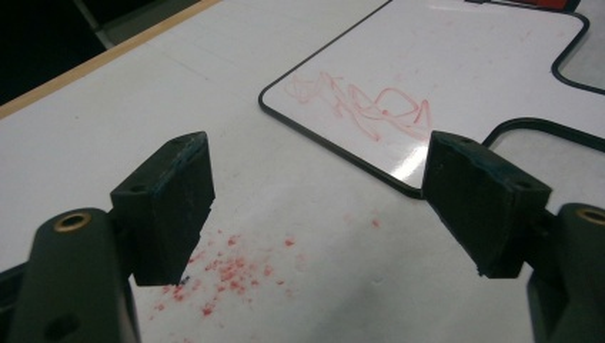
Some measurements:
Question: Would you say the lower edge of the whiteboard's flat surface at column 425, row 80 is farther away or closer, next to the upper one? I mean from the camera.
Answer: closer

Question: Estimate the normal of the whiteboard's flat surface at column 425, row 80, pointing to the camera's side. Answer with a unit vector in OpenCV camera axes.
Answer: [-0.24, -0.64, -0.73]

